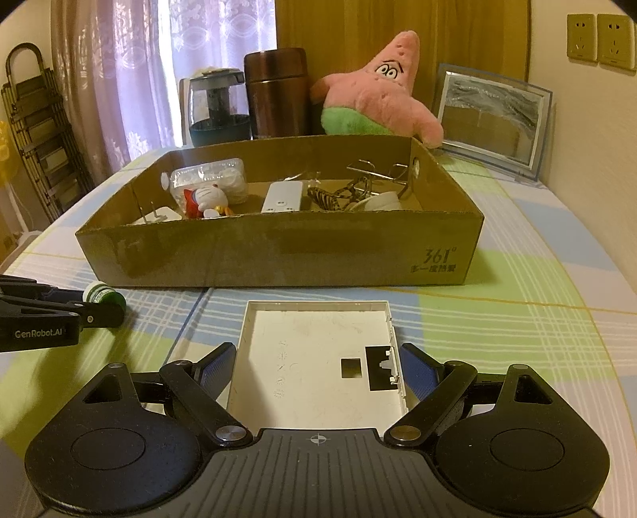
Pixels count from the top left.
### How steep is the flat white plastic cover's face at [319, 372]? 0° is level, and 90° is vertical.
4 degrees

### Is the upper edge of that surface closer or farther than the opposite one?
farther

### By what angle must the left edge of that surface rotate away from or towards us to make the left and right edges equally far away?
turn it 1 degree towards us

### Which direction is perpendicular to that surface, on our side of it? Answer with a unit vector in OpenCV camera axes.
(-0.02, -0.74, -0.67)

